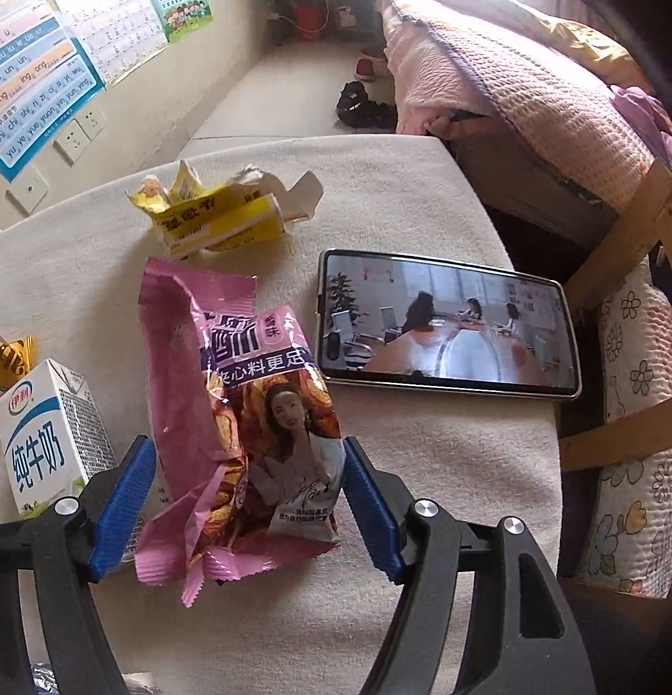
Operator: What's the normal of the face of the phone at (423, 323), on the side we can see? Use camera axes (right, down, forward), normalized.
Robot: (0.04, -0.38, -0.93)
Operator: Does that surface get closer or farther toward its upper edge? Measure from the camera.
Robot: farther
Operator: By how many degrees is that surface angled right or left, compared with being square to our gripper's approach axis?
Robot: 15° left
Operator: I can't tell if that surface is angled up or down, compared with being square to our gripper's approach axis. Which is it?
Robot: up
